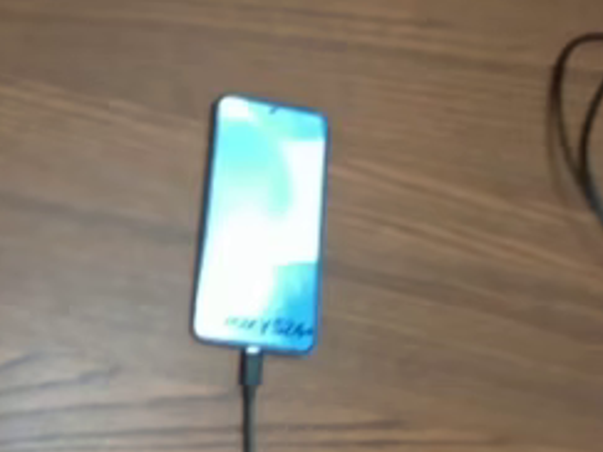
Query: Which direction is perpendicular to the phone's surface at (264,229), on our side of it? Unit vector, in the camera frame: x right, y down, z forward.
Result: [0.39, -0.28, -0.88]
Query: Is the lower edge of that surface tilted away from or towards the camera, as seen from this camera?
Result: towards
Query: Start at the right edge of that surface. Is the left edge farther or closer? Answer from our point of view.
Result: closer
